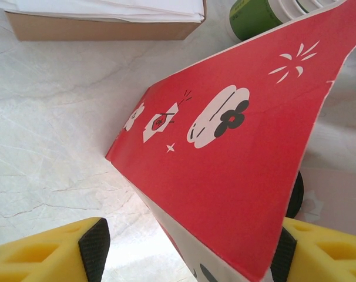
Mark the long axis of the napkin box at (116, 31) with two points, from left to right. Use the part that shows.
(10, 29) and (203, 33)
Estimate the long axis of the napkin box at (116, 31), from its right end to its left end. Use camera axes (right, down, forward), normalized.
[-0.88, 0.20, -0.43]
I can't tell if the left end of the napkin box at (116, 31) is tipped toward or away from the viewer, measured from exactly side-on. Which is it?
toward
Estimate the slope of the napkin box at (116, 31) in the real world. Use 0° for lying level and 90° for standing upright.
0°
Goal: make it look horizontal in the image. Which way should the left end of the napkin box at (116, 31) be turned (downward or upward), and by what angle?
turn it 1° down
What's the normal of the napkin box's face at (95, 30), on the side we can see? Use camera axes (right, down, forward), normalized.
[0.17, 0.98, 0.09]
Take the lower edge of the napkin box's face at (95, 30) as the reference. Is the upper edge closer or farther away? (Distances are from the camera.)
closer
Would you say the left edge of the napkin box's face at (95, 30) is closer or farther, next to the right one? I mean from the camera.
closer
